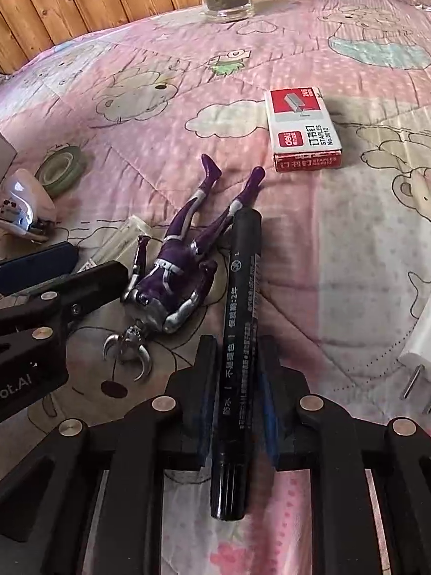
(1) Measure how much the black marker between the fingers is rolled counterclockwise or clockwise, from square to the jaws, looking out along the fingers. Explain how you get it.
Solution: Ends: upper (248, 208); lower (226, 520)
Axis, lower to upper (right, down, forward): [0.09, -0.93, 0.35]
Fingers: [0.06, -0.33, 0.94]
Result: clockwise by 5 deg
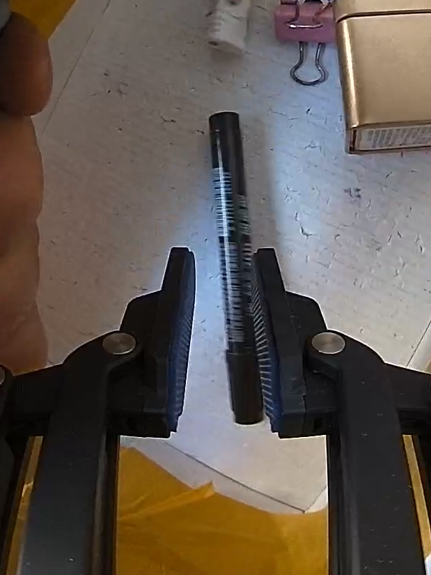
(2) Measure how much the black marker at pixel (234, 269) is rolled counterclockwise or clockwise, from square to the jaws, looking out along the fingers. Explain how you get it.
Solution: Ends: upper (224, 112); lower (244, 424)
Axis, lower to upper (right, down, forward): [-0.06, -0.99, -0.12]
Fingers: [0.01, -0.55, 0.84]
Result: counterclockwise by 4 deg
